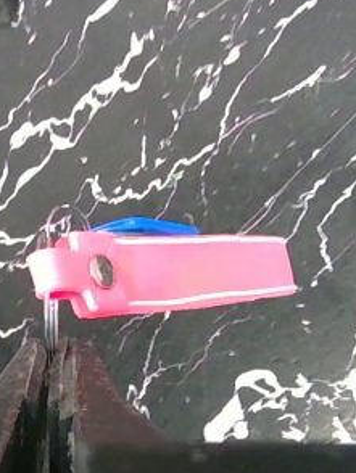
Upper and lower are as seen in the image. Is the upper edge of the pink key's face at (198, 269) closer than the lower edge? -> no
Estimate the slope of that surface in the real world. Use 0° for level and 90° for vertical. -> 76°
